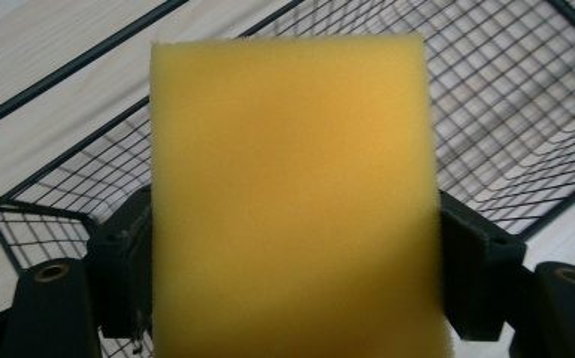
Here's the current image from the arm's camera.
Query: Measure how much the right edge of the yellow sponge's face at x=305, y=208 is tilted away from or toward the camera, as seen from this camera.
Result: away from the camera by 10 deg
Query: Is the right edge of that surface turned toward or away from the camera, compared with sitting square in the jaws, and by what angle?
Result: away from the camera by 1 deg
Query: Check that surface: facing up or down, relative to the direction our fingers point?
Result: up
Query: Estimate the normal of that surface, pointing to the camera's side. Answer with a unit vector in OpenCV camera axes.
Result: x=0.11, y=-0.04, z=-0.99
